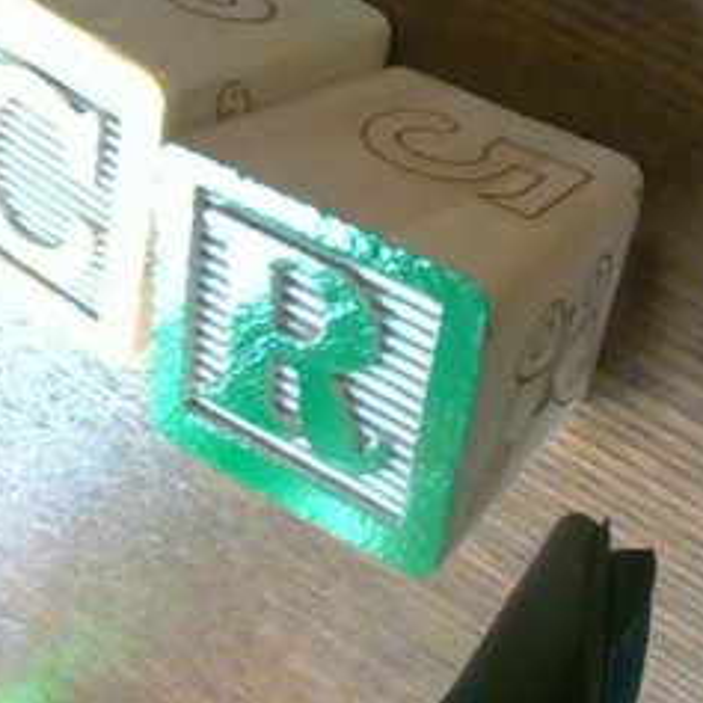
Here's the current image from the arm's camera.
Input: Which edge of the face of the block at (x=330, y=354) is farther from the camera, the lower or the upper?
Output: the lower edge
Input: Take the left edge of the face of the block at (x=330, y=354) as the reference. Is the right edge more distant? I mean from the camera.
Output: no
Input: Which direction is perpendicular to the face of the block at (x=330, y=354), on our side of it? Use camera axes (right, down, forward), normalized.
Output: (-0.56, 0.45, -0.70)
